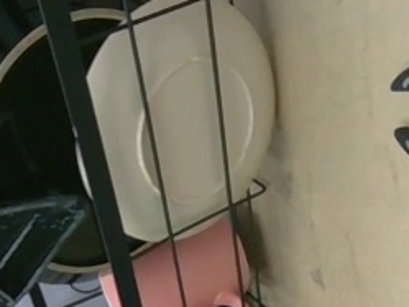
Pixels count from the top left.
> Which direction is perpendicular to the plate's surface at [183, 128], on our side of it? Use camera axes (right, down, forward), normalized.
(0.57, 0.22, -0.79)
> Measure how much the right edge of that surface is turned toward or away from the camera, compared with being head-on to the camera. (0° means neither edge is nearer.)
34° away
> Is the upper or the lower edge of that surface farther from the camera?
lower
